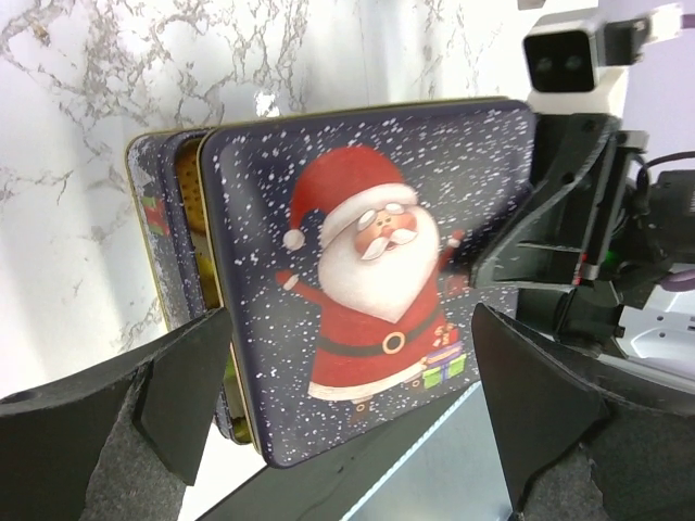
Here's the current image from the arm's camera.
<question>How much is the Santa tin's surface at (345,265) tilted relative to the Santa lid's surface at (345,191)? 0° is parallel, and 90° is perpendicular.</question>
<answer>0°</answer>
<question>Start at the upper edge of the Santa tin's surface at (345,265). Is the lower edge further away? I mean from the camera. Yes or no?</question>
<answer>yes</answer>
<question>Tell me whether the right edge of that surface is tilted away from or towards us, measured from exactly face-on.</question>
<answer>away</answer>
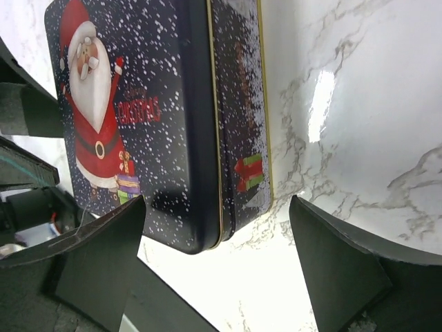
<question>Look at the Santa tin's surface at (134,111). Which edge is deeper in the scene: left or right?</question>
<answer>left</answer>
